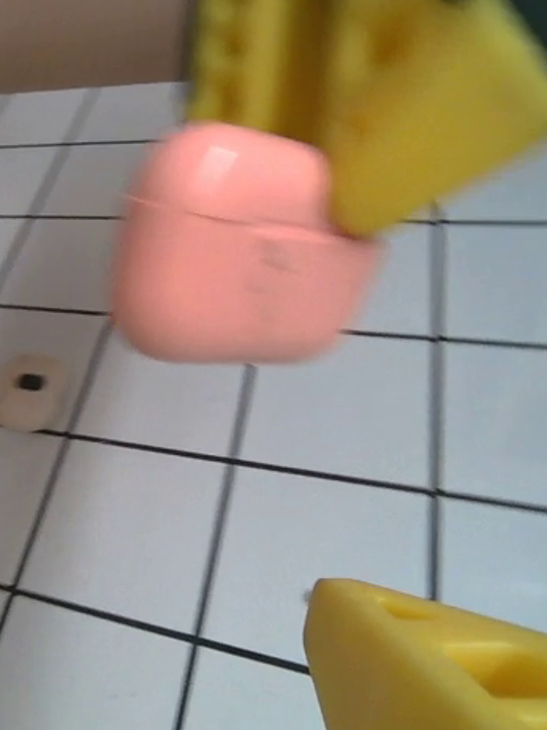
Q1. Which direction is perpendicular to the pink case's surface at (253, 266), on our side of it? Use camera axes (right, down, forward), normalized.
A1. x=0.57, y=0.40, z=-0.72

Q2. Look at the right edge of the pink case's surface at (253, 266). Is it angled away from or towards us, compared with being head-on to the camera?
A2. away

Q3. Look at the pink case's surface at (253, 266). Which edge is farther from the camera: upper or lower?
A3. lower

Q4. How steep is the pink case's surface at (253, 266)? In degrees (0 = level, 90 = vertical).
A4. 70 degrees

